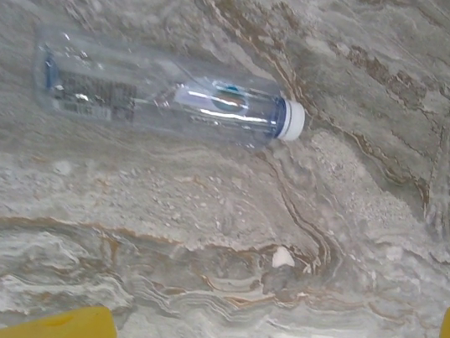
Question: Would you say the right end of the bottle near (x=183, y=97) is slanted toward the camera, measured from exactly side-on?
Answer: No

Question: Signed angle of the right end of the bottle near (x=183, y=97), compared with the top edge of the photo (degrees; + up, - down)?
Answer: -13

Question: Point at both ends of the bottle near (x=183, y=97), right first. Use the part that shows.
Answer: (x=303, y=125) and (x=33, y=62)

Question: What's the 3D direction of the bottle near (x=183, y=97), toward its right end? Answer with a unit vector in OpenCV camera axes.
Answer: (0.92, 0.12, 0.37)

